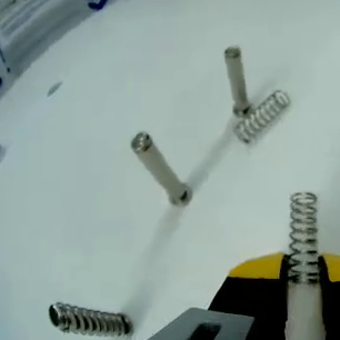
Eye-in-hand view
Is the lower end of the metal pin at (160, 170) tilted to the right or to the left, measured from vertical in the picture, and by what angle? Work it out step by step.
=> Ends: lower (187, 203); upper (136, 135)
Result: to the right by 37 deg
